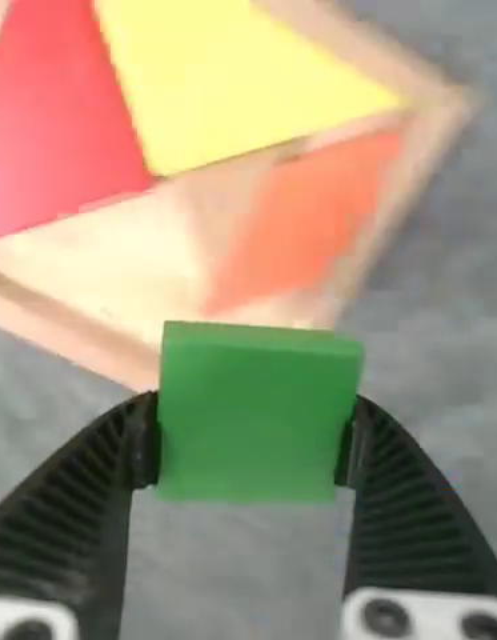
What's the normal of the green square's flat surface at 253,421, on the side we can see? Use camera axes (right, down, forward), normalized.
(0.10, 0.27, -0.96)
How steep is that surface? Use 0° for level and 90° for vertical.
7 deg.
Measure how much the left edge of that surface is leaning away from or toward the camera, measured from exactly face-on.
7 deg toward.
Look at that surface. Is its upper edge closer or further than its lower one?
Closer.
